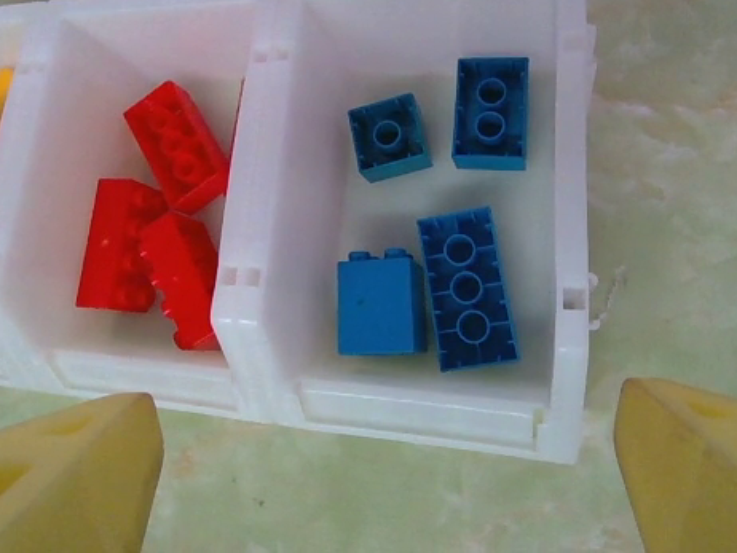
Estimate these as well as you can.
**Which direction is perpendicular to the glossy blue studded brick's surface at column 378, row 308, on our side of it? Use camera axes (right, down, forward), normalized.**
[-0.27, -0.12, -0.96]

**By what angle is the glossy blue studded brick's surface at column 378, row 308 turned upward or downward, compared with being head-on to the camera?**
4° up.

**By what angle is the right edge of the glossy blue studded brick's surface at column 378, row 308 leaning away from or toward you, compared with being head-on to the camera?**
15° toward.

